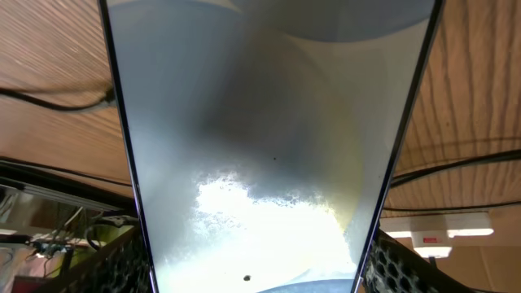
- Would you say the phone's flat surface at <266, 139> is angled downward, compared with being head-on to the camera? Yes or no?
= yes
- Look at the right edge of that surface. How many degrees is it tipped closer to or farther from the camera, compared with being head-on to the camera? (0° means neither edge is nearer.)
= 0°
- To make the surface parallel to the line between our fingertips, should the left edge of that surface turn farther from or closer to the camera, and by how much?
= turn it 1° closer to the camera
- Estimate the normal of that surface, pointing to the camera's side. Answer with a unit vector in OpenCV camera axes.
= x=-0.03, y=0.39, z=-0.92
